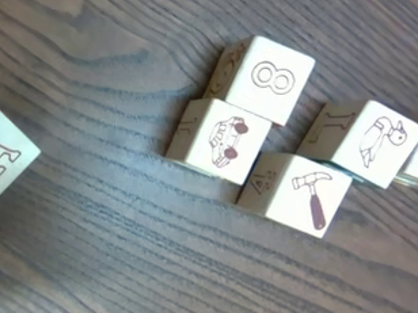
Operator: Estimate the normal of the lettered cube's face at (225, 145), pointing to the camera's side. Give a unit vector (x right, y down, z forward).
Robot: x=0.39, y=0.06, z=-0.92
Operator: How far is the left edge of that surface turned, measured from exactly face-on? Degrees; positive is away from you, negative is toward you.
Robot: -25
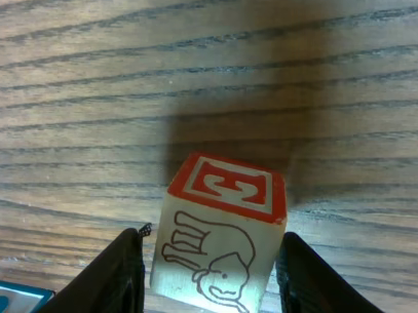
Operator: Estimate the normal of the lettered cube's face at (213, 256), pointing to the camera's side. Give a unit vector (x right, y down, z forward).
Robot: x=-0.18, y=0.35, z=-0.92
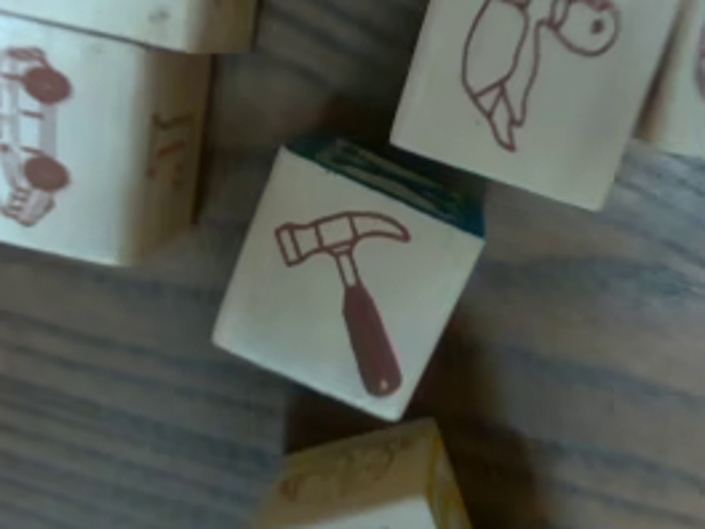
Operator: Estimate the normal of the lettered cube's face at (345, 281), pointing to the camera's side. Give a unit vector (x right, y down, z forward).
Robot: x=-0.14, y=0.24, z=-0.96
